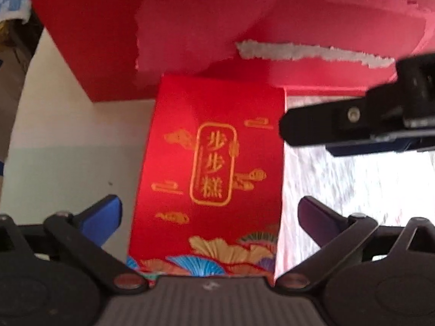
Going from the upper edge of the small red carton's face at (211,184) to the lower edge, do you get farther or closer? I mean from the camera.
closer
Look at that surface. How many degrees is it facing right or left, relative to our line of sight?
2 deg right
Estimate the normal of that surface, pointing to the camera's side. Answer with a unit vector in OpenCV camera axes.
(0.05, -0.24, -0.97)
